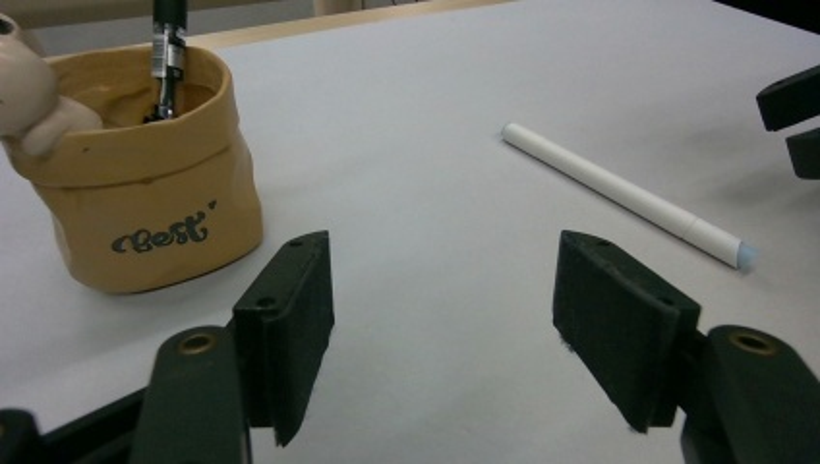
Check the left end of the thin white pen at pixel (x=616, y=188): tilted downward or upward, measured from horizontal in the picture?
Upward

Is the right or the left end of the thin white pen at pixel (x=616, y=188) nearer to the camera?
The right end

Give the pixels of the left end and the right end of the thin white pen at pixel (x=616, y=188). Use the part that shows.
(x=504, y=128) and (x=753, y=262)

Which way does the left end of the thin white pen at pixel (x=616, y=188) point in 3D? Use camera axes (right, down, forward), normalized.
[-0.65, -0.54, 0.53]

